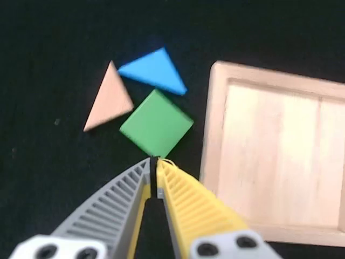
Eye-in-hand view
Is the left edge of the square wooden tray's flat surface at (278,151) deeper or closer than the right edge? closer
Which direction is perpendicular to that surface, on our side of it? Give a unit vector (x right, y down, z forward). x=0.14, y=-0.02, z=-0.99
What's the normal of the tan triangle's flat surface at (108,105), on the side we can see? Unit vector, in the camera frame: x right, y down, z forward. x=0.18, y=0.04, z=-0.98
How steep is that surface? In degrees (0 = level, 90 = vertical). 5 degrees
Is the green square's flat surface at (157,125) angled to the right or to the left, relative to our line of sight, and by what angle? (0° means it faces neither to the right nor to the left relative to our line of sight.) 6 degrees to the right
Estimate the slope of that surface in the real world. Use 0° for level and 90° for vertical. 2 degrees
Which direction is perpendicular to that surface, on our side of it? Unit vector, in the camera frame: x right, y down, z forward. x=0.16, y=-0.01, z=-0.99
